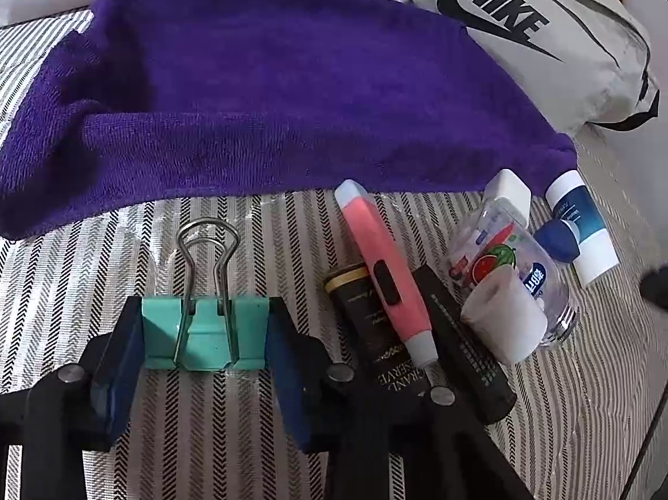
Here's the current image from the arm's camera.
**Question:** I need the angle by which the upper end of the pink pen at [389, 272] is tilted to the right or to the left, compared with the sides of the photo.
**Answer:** To the left by 25°.

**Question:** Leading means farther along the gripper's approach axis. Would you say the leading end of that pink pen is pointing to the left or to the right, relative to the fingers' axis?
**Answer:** To the left.

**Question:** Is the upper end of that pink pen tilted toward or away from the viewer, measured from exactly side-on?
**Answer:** Away from the viewer.

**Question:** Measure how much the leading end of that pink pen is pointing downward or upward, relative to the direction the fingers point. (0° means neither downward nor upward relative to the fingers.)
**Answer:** Upward by 33°.

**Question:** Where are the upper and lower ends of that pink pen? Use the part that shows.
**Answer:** [343, 182] and [428, 365]

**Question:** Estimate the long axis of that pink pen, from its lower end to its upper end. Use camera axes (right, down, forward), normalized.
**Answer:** (-0.35, -0.80, 0.49)

